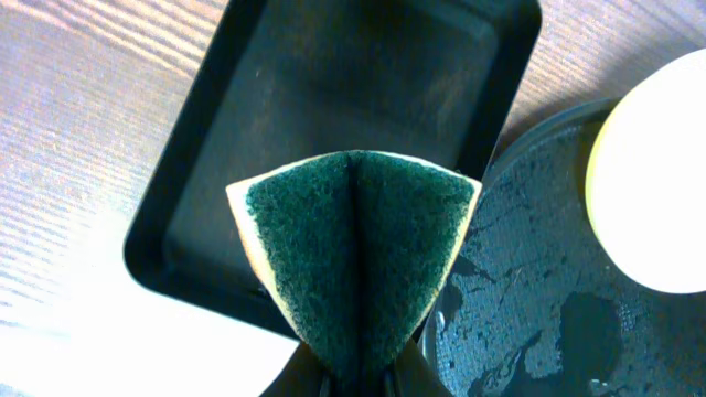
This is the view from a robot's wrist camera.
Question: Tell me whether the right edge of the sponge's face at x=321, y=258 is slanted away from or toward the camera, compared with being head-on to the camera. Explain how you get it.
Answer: Normal (right, down, forward): [0.28, -0.27, -0.92]
Result: away from the camera

